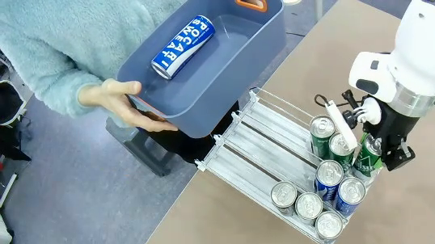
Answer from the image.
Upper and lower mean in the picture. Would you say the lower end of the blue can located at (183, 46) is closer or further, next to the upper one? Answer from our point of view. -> closer
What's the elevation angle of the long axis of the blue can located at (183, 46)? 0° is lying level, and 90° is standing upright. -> 1 deg
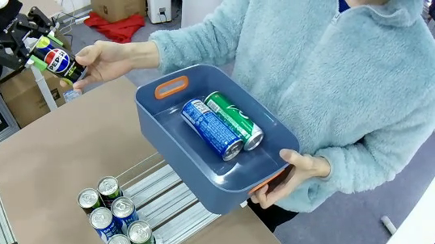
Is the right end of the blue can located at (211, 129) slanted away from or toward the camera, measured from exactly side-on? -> toward
